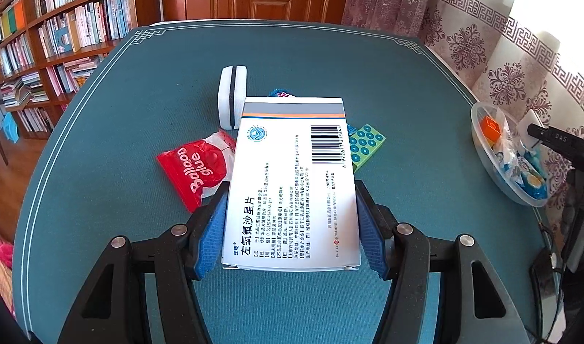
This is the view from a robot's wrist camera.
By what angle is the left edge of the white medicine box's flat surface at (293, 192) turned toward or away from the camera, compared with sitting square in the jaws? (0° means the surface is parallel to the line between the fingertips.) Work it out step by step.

Normal (right, down, forward): x=0.02, y=-0.40, z=-0.92
Line between the fingertips: x=1.00, y=0.00, z=0.01
Result: 1° toward

